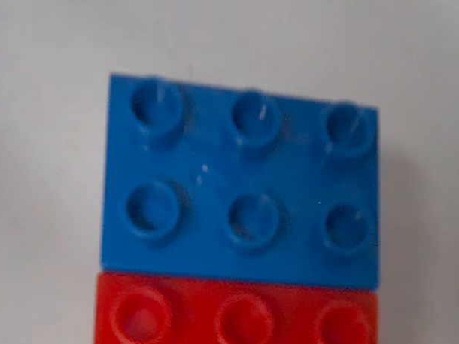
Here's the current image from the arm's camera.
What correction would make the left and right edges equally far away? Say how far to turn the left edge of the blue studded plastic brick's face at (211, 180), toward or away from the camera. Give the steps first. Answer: Normal (right, down, forward): [0.13, -0.49, -0.86]
Result: Turn it away from the camera by 6 degrees
